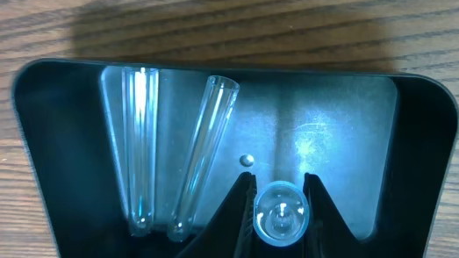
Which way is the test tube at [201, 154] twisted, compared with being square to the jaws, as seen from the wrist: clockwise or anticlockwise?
clockwise
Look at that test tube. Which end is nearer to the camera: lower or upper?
the upper end
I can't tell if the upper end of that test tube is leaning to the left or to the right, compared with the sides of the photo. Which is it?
to the right
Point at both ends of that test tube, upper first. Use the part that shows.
[223, 77] and [176, 241]
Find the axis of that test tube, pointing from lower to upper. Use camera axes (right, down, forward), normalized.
[0.26, -0.86, -0.45]
